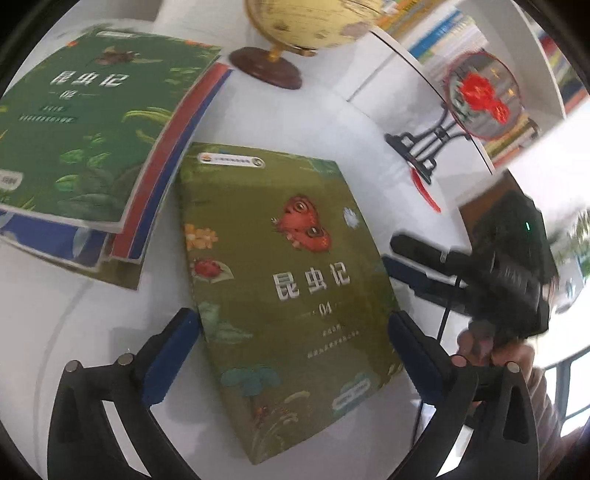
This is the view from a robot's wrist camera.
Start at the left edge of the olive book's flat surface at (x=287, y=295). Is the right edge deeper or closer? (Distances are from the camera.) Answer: deeper
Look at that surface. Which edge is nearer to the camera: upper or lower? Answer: the lower edge
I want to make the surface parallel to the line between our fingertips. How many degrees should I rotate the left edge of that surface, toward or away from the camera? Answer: turn it 28° away from the camera
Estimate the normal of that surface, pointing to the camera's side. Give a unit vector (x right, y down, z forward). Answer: [0.50, -0.42, -0.76]
